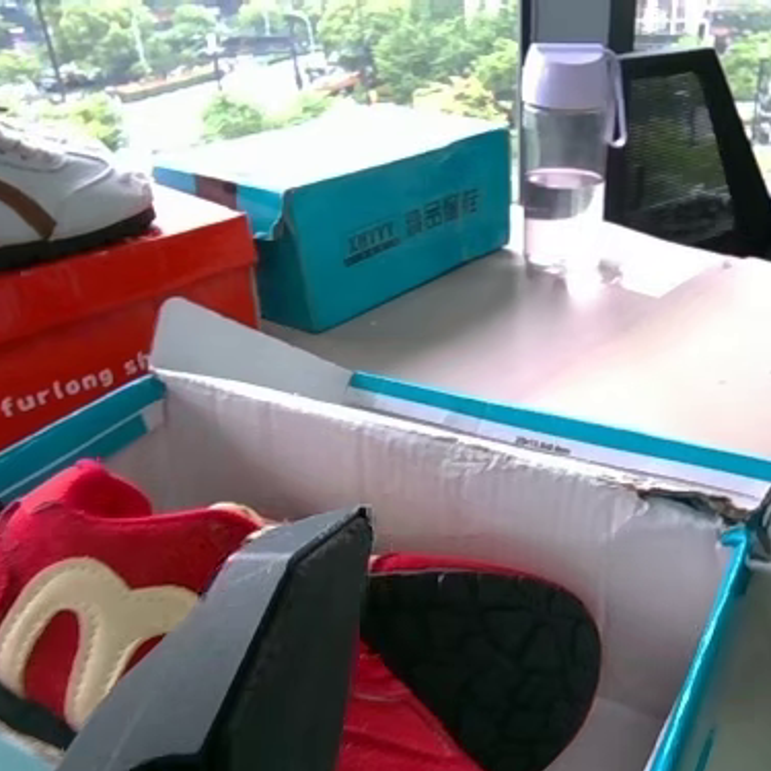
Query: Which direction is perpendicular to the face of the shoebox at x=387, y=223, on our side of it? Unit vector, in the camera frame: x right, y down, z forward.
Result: [0.75, 0.25, -0.61]
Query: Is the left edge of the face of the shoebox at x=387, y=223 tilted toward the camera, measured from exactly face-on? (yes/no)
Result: Yes.
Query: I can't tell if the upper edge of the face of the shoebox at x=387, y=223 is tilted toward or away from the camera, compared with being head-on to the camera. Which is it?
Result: Toward the camera.
